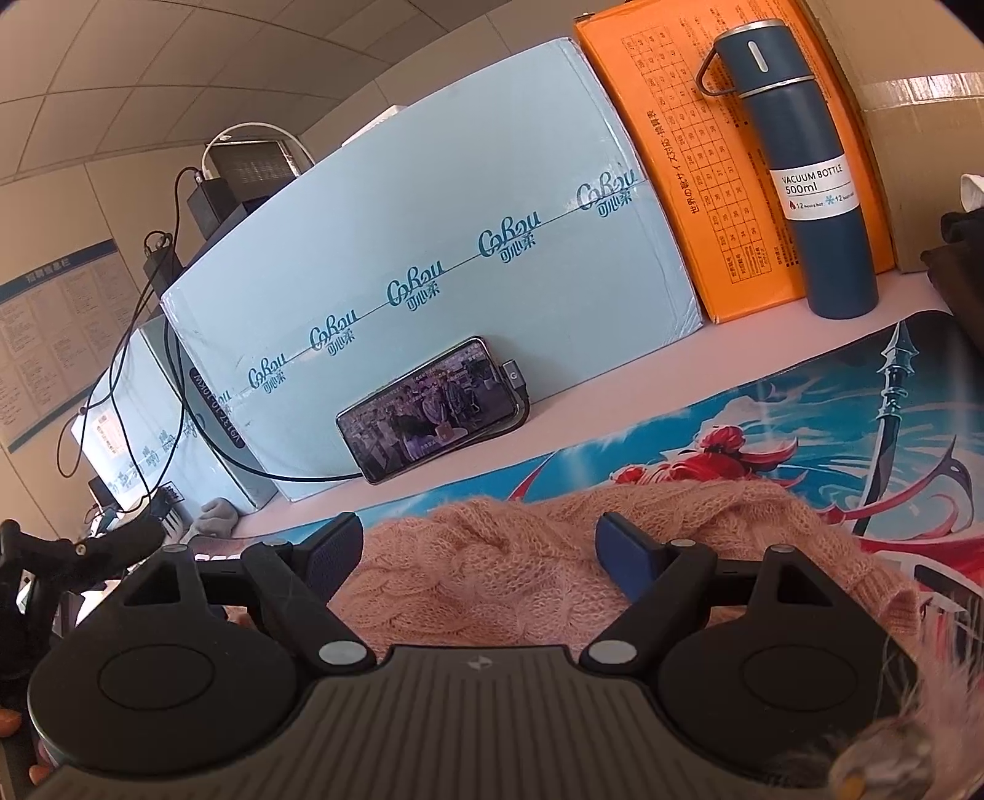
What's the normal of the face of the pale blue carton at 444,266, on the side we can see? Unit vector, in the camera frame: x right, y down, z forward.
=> x=-0.07, y=0.39, z=-0.92
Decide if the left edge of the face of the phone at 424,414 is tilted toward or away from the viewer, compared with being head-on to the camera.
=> Away
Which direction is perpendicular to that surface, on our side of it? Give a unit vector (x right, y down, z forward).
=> x=-0.20, y=0.17, z=-0.97
